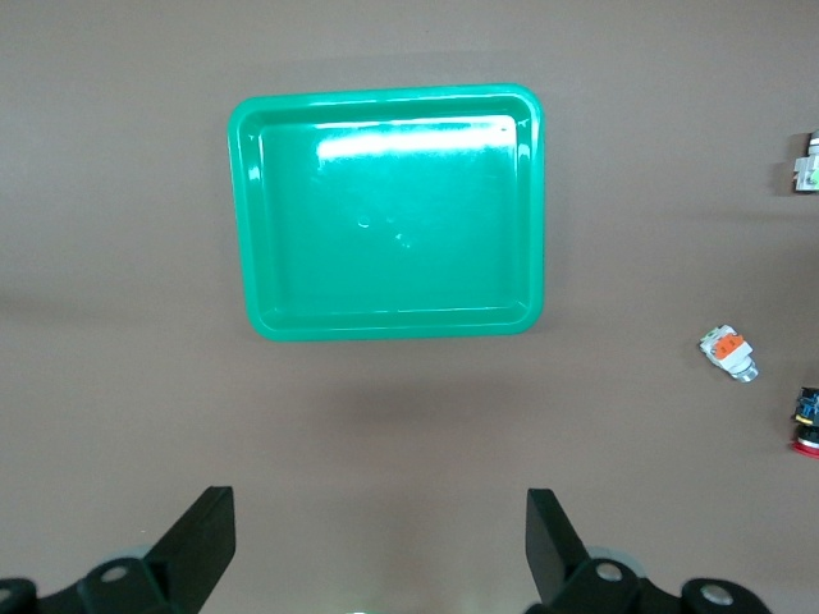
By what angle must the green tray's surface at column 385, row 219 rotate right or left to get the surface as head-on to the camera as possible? Turn it 5° right.
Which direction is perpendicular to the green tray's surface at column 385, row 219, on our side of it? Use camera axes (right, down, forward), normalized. [-0.05, 0.20, -0.98]
